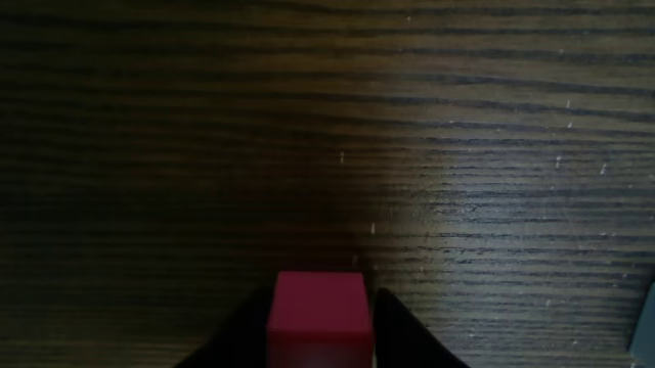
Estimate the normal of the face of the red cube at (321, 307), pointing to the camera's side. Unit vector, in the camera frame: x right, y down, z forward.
[0.01, -0.94, -0.34]
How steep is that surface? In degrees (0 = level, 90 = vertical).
84 degrees.
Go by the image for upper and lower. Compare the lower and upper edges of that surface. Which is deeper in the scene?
Upper.
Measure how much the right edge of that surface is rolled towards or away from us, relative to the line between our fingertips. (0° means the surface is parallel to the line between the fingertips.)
Away by 1 degree.
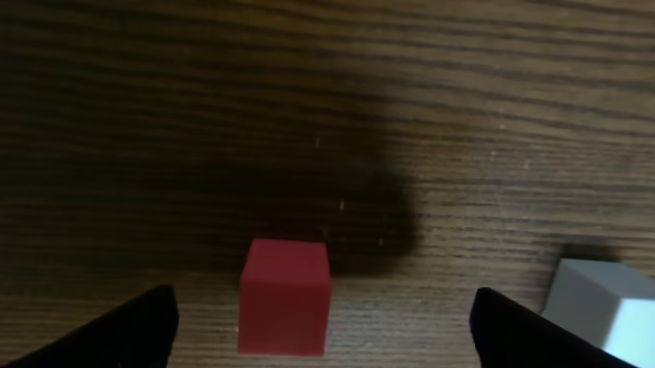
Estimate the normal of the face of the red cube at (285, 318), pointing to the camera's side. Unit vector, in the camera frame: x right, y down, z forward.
[0.07, 0.14, -0.99]
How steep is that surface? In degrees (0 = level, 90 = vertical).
5 degrees.
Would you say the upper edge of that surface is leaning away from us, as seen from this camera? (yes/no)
No.
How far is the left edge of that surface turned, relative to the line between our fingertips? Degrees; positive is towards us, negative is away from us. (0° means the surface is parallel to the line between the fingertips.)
6
